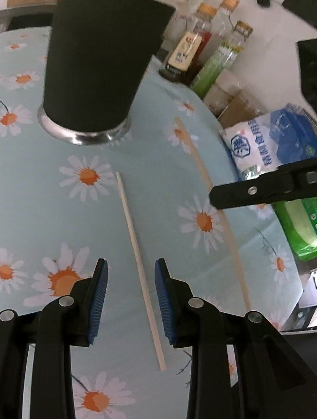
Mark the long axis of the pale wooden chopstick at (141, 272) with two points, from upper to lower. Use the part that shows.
(118, 171) and (164, 370)
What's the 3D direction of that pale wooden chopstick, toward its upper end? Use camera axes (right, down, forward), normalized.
[-0.26, -0.91, 0.32]
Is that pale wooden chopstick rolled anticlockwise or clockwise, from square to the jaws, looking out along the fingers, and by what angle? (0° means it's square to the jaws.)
15 degrees anticlockwise
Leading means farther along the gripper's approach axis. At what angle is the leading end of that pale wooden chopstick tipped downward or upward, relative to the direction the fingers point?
55 degrees up
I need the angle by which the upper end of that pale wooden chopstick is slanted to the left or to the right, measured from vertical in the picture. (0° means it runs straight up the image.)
13 degrees left
